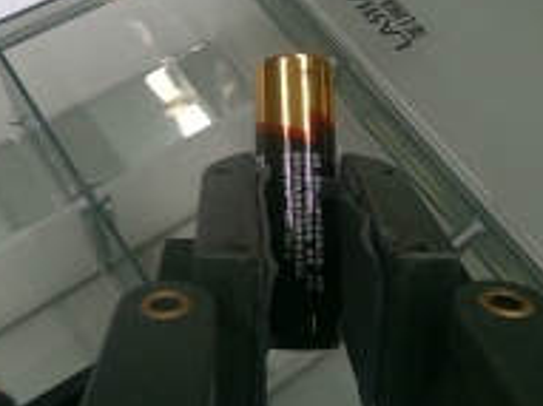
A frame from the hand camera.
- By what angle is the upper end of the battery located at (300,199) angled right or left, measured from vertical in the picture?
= 4 degrees left
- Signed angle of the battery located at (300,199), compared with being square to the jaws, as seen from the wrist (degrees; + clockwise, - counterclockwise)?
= -3
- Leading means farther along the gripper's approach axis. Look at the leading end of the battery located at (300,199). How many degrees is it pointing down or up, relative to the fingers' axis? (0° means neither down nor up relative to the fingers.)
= 58 degrees up
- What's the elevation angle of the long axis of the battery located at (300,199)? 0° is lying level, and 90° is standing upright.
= 13 degrees
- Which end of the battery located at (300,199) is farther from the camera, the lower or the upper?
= the upper end
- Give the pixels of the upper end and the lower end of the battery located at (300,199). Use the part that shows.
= (291,54) and (309,348)
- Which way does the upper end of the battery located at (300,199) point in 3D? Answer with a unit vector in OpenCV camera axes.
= (-0.05, -0.98, 0.18)
